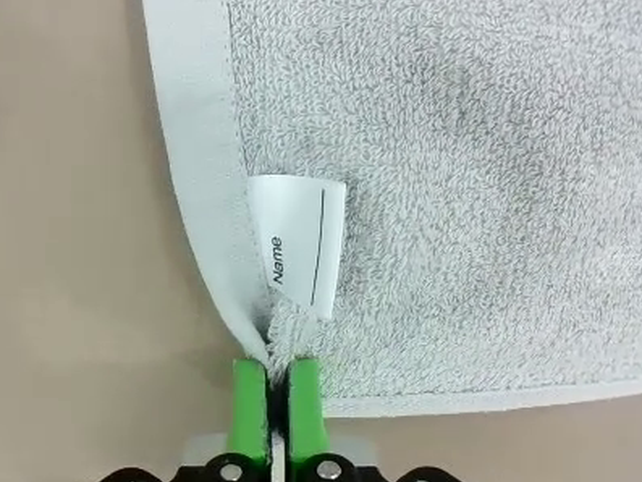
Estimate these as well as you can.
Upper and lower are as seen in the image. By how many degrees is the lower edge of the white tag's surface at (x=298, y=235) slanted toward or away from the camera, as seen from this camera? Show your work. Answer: Normal (right, down, forward): x=-0.07, y=0.33, z=-0.94
Result: away by 19°
